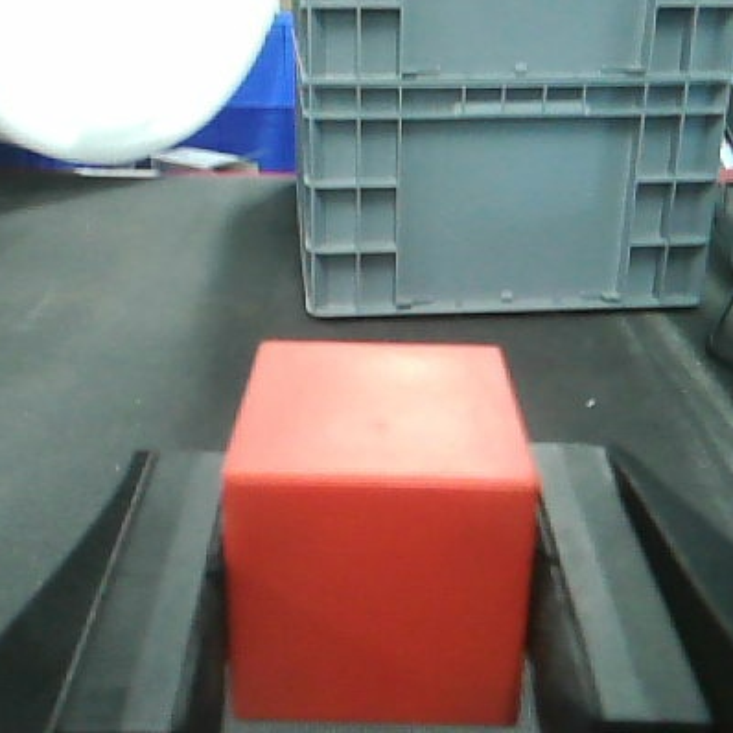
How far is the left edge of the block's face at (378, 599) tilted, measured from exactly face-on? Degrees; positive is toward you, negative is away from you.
1

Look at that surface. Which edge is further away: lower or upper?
The lower edge.

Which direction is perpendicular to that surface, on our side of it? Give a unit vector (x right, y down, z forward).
x=0.00, y=0.50, z=-0.86

